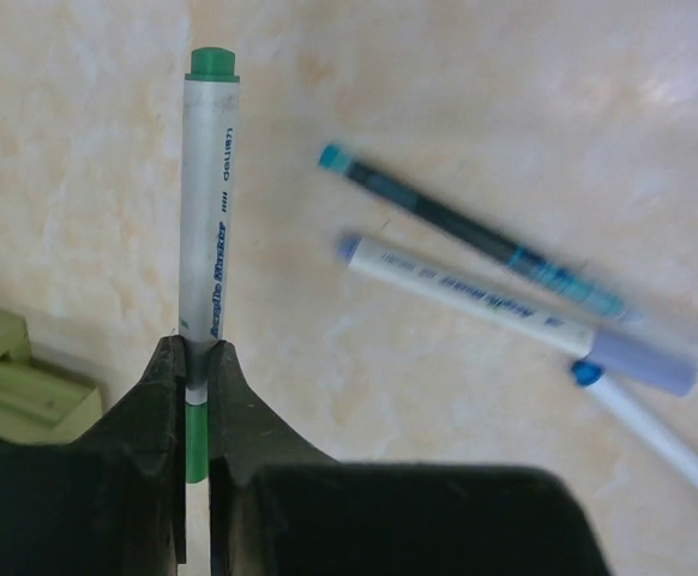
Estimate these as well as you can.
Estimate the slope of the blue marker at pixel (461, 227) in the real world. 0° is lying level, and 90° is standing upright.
0°.
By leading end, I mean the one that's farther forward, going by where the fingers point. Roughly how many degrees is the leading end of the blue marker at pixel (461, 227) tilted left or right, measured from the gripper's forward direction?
57° left.
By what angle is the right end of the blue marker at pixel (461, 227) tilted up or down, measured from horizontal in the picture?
28° down.
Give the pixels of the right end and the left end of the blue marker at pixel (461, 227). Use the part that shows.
(632, 319) and (322, 153)
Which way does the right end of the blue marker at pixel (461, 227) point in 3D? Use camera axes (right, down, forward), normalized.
x=0.85, y=0.52, z=0.02
